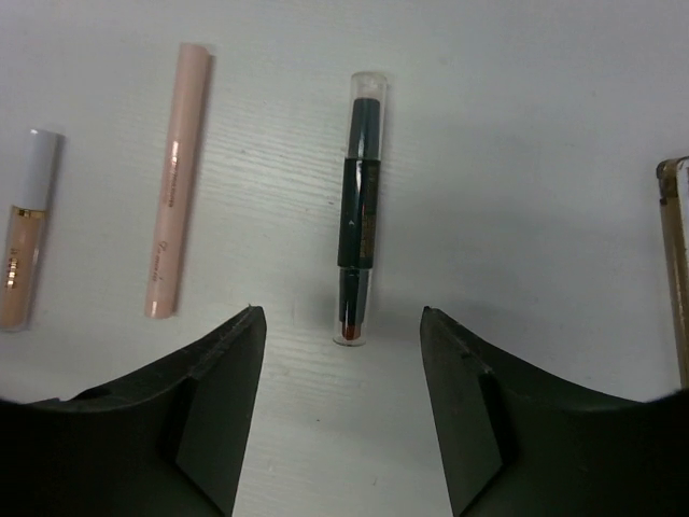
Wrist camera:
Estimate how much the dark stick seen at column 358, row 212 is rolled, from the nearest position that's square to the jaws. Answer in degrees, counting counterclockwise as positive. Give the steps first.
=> Ends: upper column 368, row 72; lower column 349, row 344
Axis, lower to upper (right, down, forward): x=0.07, y=-0.99, z=-0.11
Fingers: x=0.00, y=-0.76, z=0.65
Result: -6
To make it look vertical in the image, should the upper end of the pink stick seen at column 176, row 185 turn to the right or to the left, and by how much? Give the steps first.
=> Ends: upper column 196, row 45; lower column 158, row 318
Result: Turn it to the left by 8 deg.
